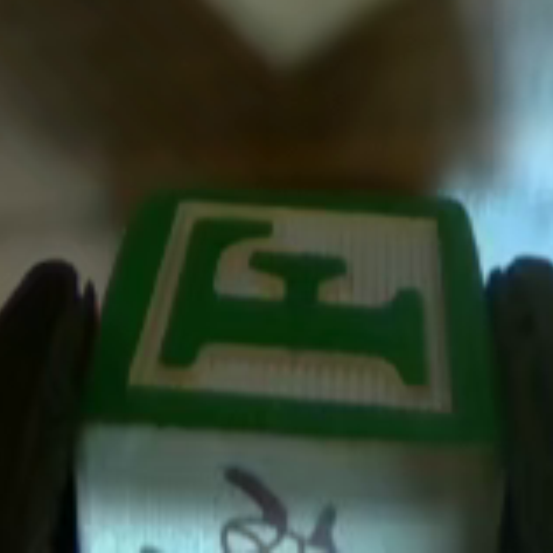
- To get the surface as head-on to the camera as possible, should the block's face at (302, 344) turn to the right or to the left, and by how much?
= turn it 1 degree right
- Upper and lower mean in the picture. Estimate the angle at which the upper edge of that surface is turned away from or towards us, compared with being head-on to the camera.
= 47 degrees away
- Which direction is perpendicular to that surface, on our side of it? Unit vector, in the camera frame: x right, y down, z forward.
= x=-0.02, y=-0.77, z=-0.64
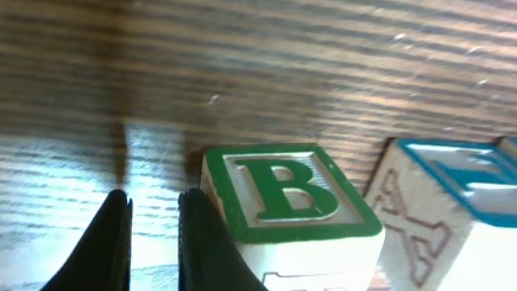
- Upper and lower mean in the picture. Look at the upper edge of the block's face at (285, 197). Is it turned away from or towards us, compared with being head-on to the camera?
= away
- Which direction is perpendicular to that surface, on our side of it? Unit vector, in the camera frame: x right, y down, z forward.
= x=0.23, y=-0.69, z=-0.68
